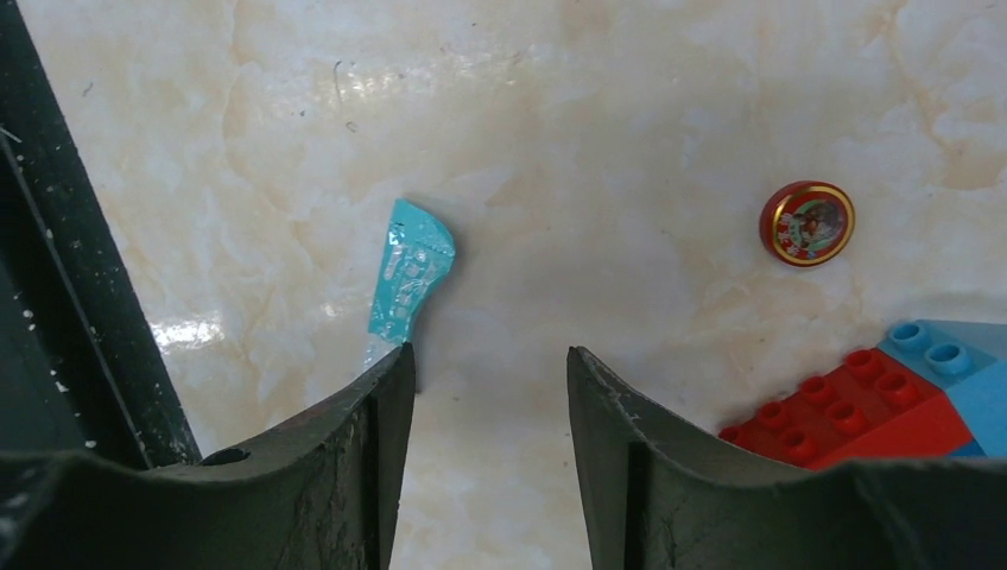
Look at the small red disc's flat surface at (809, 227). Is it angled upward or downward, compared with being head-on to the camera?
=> Downward
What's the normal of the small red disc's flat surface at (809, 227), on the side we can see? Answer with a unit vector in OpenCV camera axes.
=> x=-0.08, y=0.28, z=-0.96
